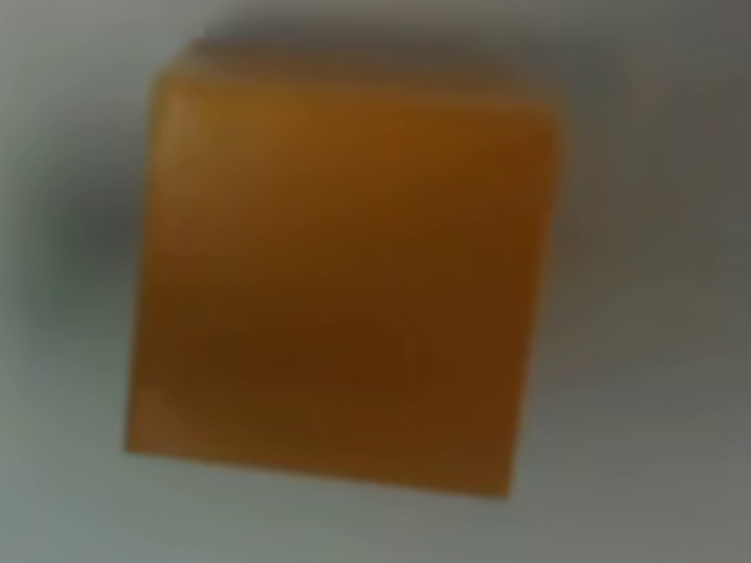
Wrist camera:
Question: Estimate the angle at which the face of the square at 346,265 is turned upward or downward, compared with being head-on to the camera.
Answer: down by 7 degrees

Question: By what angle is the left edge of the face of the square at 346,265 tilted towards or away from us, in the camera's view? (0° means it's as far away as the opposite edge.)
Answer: towards by 1 degree

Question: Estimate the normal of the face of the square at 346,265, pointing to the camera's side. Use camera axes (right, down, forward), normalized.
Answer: [0.04, 0.13, -0.99]

